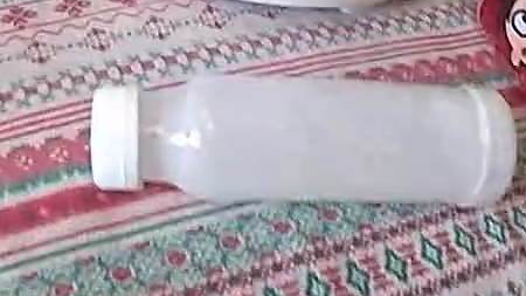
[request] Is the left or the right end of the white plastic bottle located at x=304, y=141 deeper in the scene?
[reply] the right end
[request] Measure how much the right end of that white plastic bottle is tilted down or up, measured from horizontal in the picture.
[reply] down by 2 degrees
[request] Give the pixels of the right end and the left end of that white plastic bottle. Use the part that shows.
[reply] x=518, y=152 and x=89, y=140
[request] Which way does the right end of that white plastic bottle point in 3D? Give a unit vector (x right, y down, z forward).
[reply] x=0.99, y=0.02, z=0.14
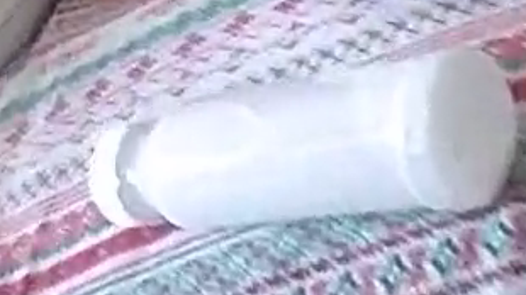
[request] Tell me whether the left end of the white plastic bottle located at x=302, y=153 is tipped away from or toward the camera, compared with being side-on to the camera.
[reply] away from the camera
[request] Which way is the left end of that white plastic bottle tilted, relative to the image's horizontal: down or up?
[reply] down
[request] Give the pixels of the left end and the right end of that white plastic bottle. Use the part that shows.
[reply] x=89, y=195 and x=517, y=124
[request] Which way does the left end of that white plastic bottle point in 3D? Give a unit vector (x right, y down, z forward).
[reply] x=-0.74, y=0.11, z=0.67
